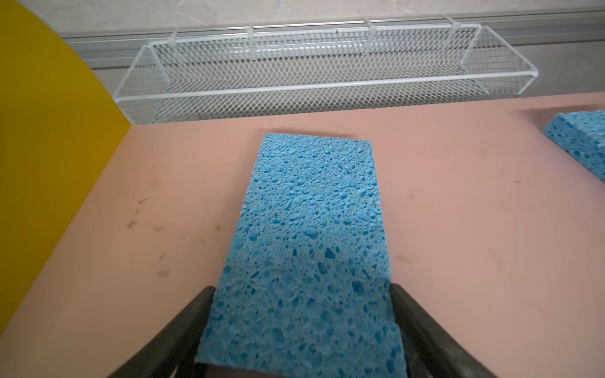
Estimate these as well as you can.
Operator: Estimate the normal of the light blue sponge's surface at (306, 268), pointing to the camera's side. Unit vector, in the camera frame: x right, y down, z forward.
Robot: x=0.01, y=-0.59, z=-0.80
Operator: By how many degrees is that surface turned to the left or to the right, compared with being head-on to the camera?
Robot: To the right by 1°
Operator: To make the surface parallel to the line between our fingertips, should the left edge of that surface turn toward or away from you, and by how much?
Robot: 0°
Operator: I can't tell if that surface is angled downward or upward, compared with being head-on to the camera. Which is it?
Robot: Upward
